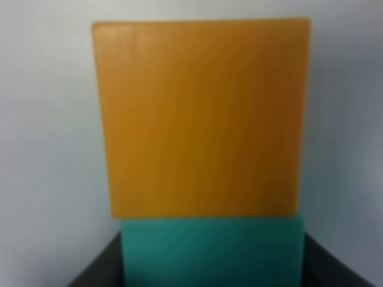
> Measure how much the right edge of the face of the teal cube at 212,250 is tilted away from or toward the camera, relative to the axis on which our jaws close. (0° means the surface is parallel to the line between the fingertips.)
3° toward
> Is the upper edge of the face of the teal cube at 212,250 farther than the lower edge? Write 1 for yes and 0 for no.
0
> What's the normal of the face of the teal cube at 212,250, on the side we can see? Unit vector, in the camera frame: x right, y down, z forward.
[-0.02, 0.30, -0.95]
